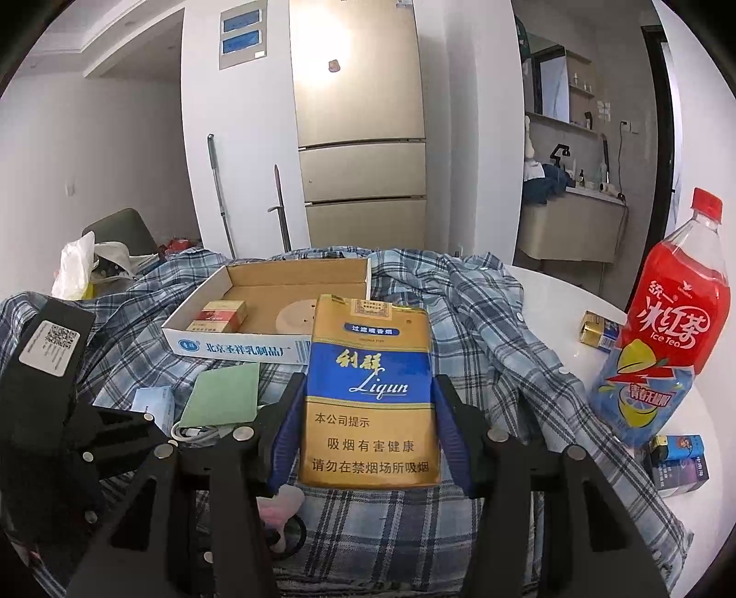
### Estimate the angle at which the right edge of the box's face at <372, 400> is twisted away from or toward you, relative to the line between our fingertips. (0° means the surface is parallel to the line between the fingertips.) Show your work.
Normal (right, down, forward): [0.14, -0.62, -0.77]
Line between the fingertips: [1.00, 0.00, 0.01]
Result: Away by 8 degrees.

